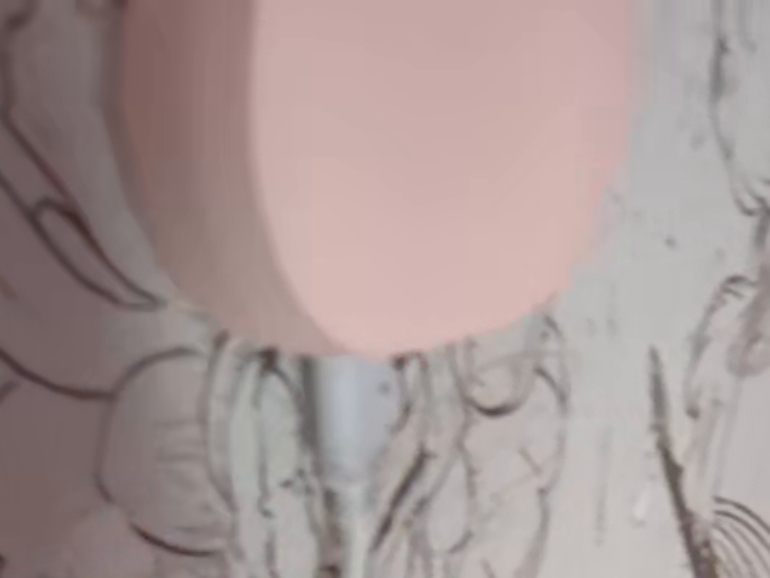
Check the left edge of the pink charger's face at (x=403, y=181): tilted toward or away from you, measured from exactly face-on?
Toward
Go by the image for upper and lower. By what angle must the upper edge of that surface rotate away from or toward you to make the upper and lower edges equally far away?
Turn it away from me by 1°
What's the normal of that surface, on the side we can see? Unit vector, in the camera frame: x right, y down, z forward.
(0.73, 0.05, -0.68)
